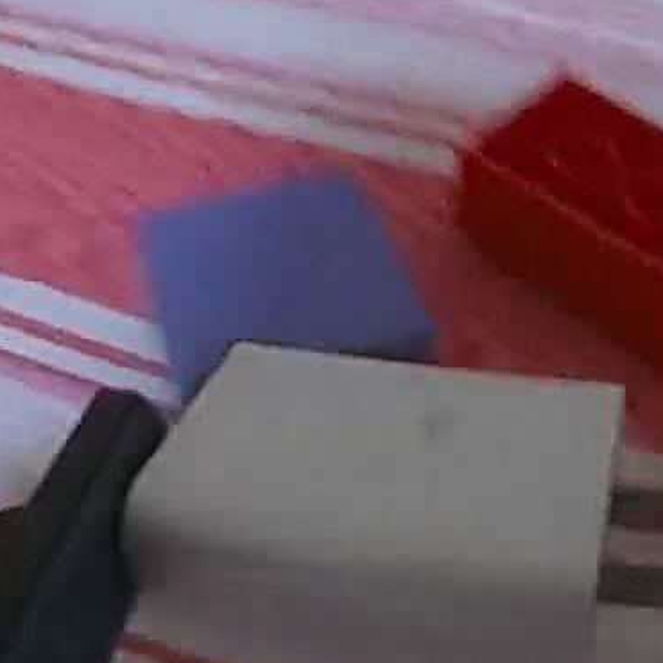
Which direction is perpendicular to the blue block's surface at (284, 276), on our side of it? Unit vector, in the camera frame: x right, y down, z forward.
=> [-0.04, -0.62, -0.78]
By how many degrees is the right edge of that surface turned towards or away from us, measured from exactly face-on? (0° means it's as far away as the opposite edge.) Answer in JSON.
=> {"direction": "towards", "degrees": 5}
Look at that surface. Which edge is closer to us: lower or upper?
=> The lower edge.
